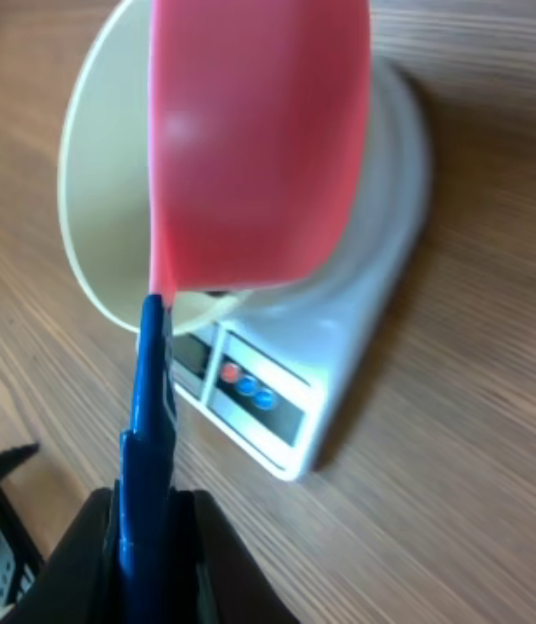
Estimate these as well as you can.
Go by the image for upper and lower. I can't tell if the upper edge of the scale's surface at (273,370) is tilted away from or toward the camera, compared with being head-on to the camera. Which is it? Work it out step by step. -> Normal (right, down, forward): x=-0.66, y=0.07, z=-0.75
Result: Toward.
